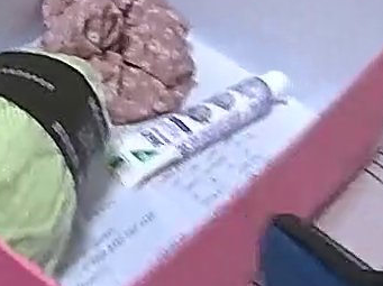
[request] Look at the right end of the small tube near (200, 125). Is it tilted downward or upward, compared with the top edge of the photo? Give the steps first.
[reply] Ends: right (289, 79); left (110, 170)
Result: up
